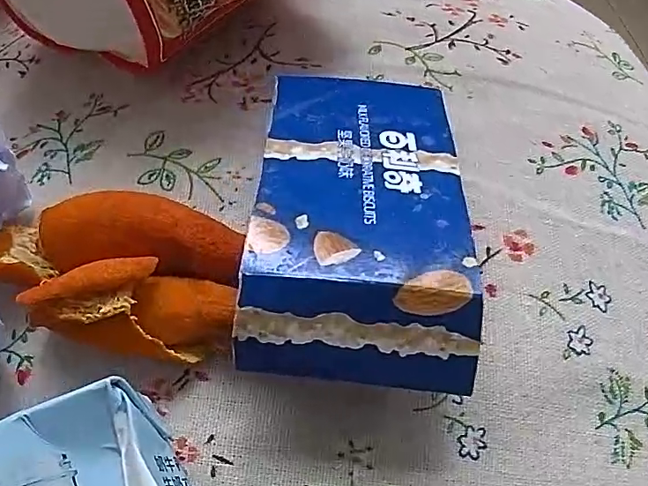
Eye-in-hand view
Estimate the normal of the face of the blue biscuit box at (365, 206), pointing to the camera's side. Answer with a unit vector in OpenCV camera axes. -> x=0.05, y=-0.68, z=-0.73
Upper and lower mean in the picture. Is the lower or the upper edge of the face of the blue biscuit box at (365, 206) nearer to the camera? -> the lower edge
